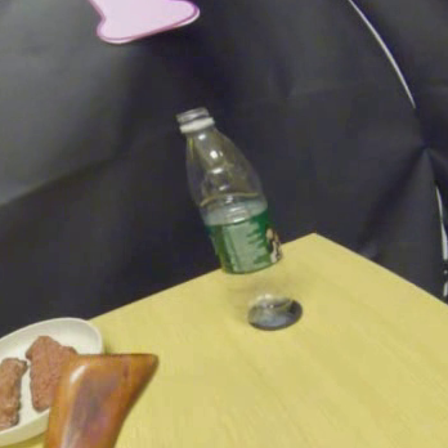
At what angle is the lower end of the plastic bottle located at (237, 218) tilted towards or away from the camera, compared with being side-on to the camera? away from the camera by 11°
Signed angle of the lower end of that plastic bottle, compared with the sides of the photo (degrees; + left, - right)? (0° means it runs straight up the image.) -20
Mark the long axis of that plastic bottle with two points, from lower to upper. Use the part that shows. (270, 330) and (190, 110)
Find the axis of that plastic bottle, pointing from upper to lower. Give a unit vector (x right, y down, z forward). x=0.29, y=0.94, z=0.18
